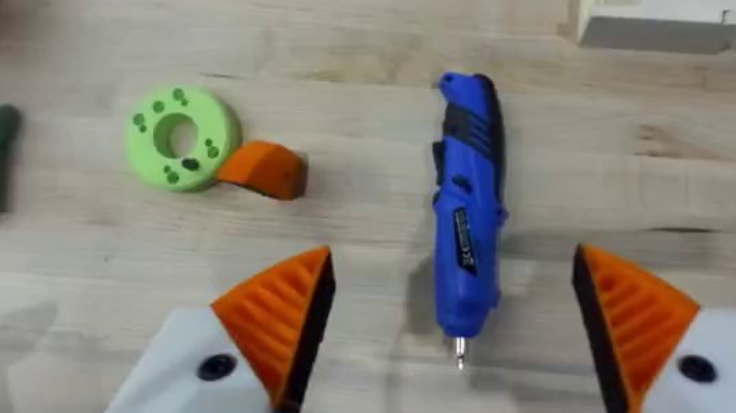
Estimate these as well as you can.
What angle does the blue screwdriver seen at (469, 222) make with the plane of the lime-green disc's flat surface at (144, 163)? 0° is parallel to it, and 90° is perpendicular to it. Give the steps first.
Ends: upper (476, 73); lower (461, 368)
Axis, lower to upper (right, down, forward): [0.08, -0.98, 0.16]
Other normal: [-0.19, -0.12, -0.97]
Result: 3°.

